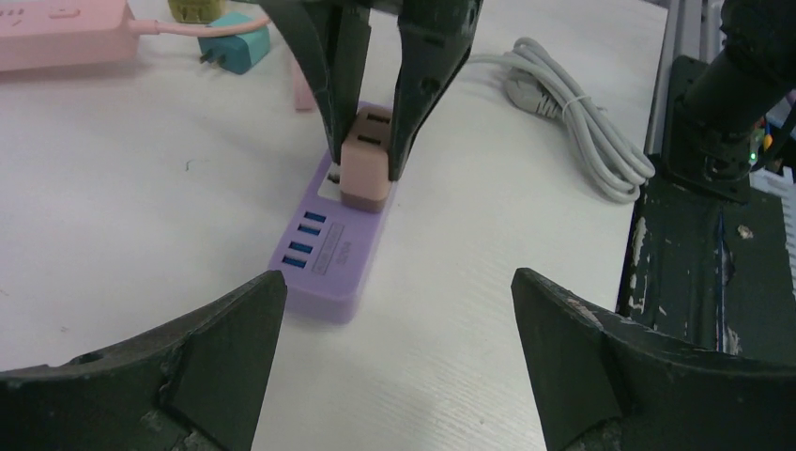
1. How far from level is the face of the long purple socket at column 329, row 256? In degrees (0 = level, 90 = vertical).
4 degrees
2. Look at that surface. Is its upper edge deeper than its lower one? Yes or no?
Yes
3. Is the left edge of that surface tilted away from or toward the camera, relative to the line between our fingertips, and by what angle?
Toward by 5 degrees
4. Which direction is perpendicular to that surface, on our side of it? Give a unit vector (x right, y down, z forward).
[0.07, -0.51, -0.86]
